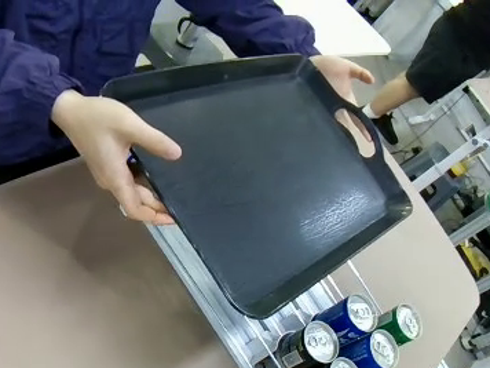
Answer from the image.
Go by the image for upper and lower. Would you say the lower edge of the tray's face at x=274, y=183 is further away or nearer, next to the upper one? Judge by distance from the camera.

nearer

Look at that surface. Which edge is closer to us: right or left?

the left edge

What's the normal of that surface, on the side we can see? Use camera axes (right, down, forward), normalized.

x=0.53, y=-0.49, z=-0.69

